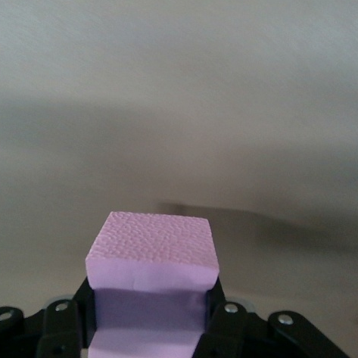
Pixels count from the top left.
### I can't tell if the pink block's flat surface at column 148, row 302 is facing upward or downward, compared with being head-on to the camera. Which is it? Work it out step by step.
Normal (right, down, forward): x=0.04, y=0.25, z=-0.97
Result: down

